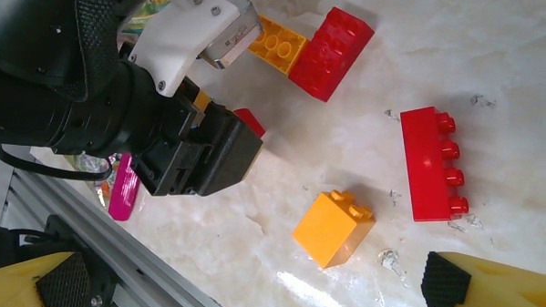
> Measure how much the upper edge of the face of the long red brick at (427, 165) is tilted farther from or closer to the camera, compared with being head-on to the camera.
Farther by 5 deg
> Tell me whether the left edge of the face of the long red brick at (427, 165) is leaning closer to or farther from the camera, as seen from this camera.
Farther
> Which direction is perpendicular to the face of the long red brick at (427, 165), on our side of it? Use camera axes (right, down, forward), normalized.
[-0.58, -0.11, -0.80]
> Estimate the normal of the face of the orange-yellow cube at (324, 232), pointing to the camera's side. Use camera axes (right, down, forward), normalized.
[-0.58, -0.11, -0.81]
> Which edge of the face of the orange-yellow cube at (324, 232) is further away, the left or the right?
Left
